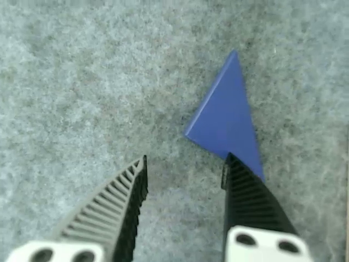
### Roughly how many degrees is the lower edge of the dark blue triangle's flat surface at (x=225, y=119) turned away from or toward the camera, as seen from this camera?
6 degrees away from the camera.

